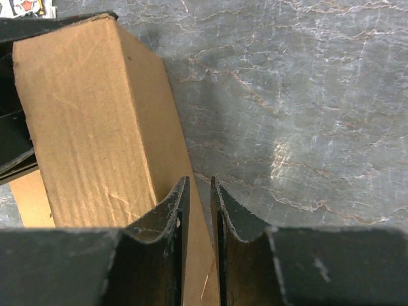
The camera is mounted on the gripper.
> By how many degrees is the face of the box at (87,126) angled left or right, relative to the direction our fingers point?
left by 3 degrees
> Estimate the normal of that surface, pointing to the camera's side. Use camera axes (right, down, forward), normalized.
[-0.02, 0.10, -0.99]
